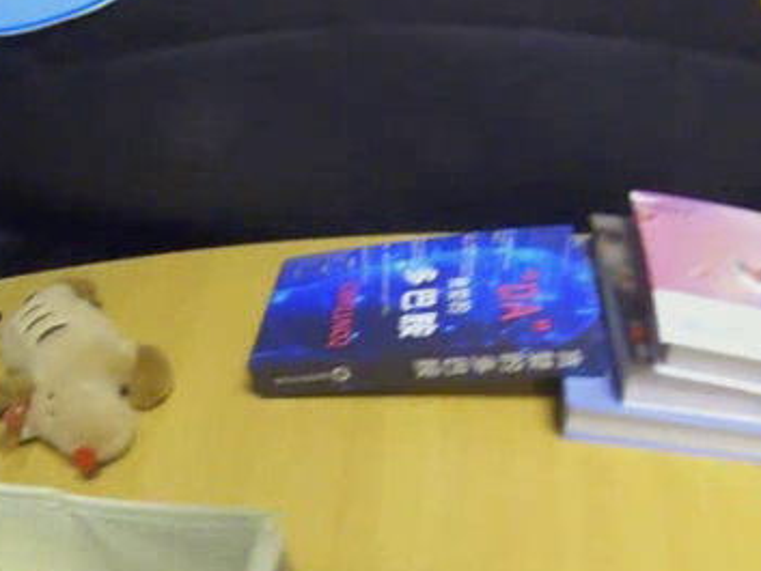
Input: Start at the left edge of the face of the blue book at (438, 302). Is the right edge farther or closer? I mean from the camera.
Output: Closer.
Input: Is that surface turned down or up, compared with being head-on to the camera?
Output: Up.
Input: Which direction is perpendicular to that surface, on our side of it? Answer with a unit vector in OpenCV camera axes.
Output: [-0.25, -0.81, -0.52]
